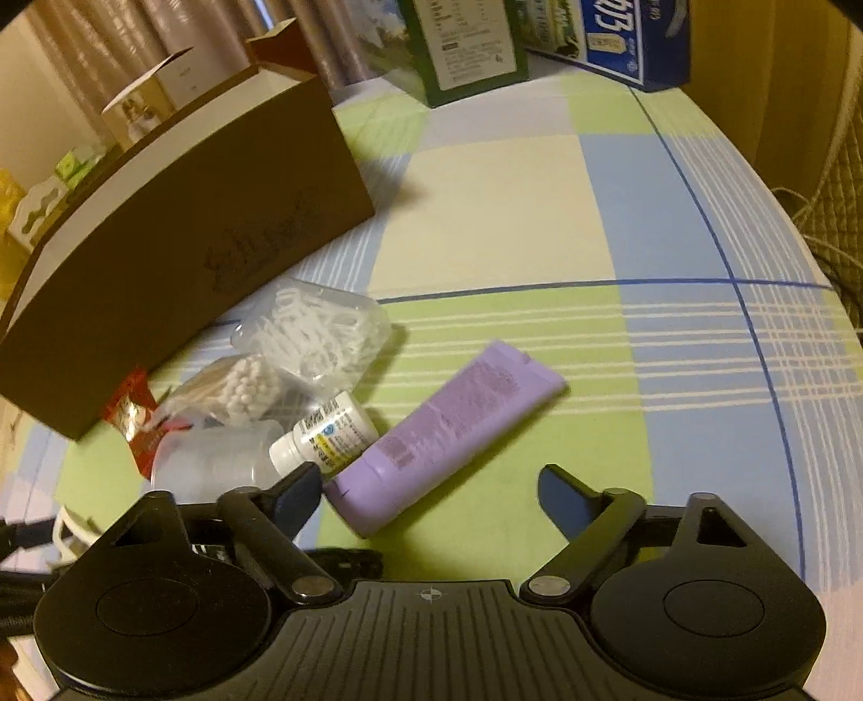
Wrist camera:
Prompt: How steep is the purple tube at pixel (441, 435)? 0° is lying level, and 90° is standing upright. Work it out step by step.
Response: Ends: right (541, 351); left (339, 516)
Axis, left to right (right, down, forward): (0.75, -0.54, 0.38)
Up: (-0.25, -0.54, -0.81)
Result: 11°

